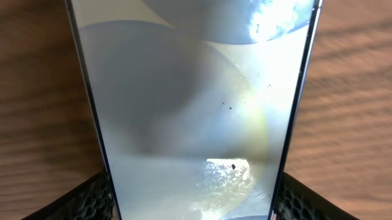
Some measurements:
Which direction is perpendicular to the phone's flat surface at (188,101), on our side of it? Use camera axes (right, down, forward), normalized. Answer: x=0.00, y=0.40, z=-0.92
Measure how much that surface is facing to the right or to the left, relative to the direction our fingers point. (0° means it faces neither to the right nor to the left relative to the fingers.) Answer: 0 deg
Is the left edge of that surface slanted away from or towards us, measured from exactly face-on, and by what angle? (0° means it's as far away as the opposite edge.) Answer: 2 deg away
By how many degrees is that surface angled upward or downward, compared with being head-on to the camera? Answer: 21 deg down
